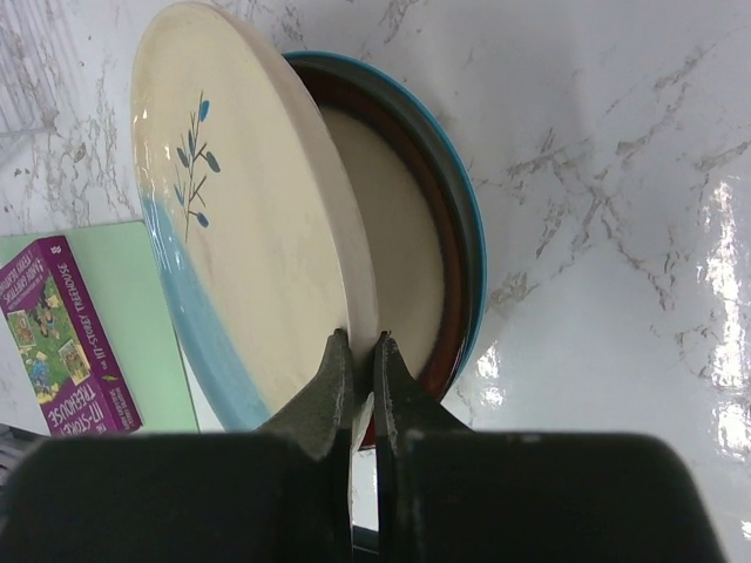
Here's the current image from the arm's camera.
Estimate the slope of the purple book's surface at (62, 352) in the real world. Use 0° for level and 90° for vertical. 3 degrees.
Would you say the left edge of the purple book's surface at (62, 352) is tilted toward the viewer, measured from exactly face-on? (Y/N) N
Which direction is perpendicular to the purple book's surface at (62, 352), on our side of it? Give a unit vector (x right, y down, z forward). [-0.49, 0.23, -0.84]
